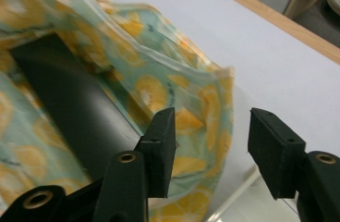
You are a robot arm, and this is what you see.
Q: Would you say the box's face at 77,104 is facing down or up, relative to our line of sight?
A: up
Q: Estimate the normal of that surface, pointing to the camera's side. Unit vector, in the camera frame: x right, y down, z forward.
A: x=-0.01, y=-0.52, z=-0.85
